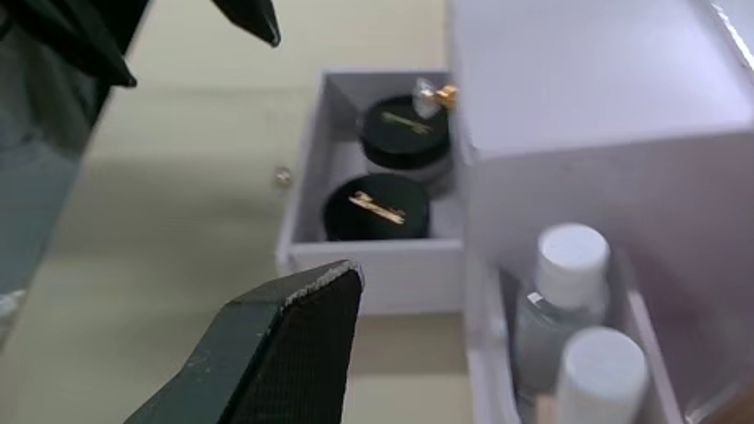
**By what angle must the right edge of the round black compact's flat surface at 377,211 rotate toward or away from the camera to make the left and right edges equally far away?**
Turn it away from the camera by 11 degrees

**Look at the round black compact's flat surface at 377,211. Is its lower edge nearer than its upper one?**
Yes

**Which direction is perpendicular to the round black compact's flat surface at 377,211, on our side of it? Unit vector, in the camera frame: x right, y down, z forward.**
[-0.14, -0.67, -0.73]

